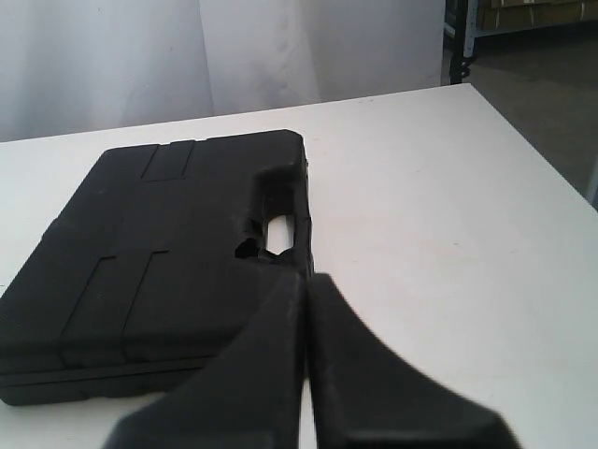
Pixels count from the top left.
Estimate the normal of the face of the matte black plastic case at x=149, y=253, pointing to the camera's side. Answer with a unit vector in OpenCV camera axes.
(-0.10, -0.80, -0.59)
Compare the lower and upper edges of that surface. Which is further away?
upper
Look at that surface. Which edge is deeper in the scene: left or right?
left
